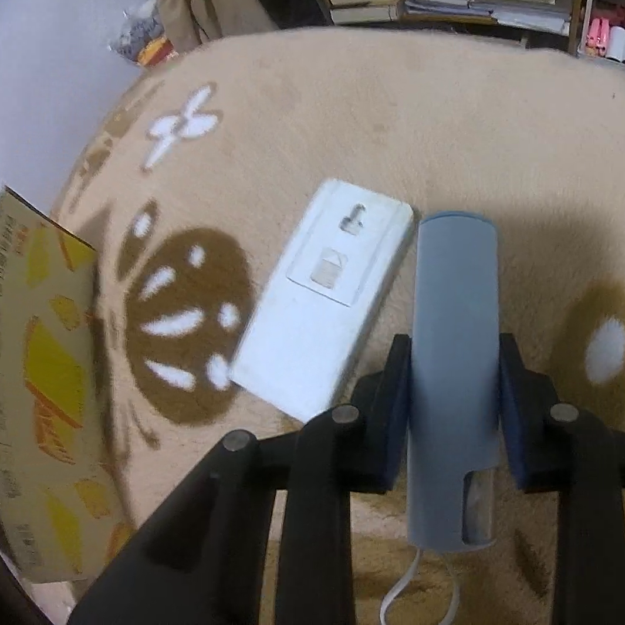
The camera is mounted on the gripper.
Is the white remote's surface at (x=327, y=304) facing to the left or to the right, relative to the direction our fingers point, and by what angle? 2 degrees right
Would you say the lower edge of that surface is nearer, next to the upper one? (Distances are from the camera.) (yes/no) yes
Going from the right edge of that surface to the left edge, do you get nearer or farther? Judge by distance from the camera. farther
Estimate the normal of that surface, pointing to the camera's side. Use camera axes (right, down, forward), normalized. [-0.33, -0.19, -0.92]
